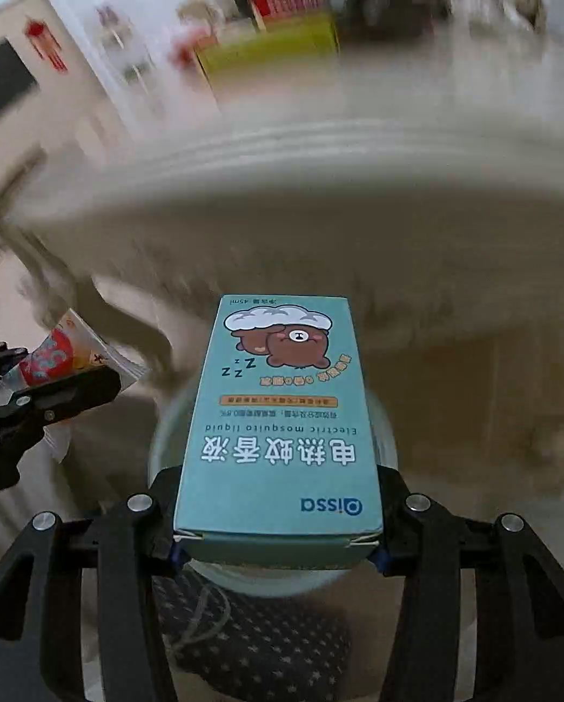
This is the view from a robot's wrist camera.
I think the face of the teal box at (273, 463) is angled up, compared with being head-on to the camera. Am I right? Yep.
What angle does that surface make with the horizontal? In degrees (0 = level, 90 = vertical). 23°.
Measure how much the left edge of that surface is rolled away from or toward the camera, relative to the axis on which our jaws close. 0°.
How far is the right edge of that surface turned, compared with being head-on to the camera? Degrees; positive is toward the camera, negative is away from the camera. 1
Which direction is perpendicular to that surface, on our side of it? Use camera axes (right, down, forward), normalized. [0.01, -0.70, -0.72]
